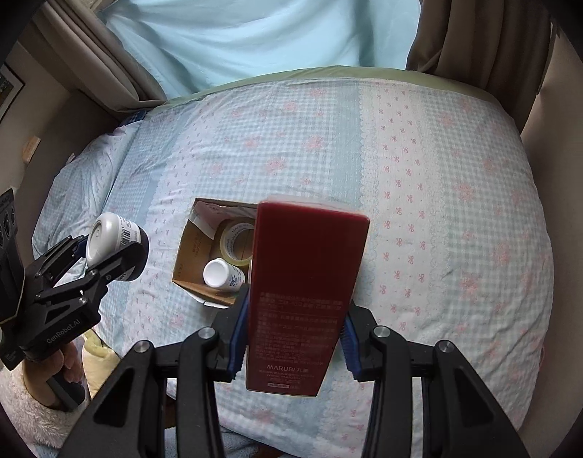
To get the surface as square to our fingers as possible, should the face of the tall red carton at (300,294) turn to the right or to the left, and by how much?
Turn it right by 4°
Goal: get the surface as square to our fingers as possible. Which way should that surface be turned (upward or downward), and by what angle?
Turn it down by 2°
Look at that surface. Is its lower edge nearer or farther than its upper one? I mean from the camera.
Farther
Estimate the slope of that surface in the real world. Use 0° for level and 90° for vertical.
31°
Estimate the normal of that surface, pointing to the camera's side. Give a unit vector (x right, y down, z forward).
(-0.06, 0.19, -0.98)
